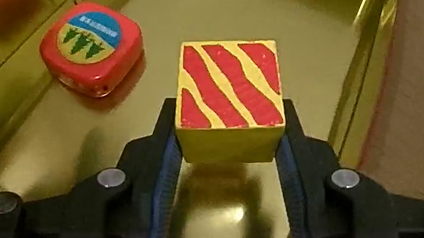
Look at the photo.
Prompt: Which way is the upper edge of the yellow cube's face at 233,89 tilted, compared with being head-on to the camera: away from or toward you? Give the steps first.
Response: Normal (right, down, forward): x=-0.04, y=-0.40, z=-0.92
Result: Away.

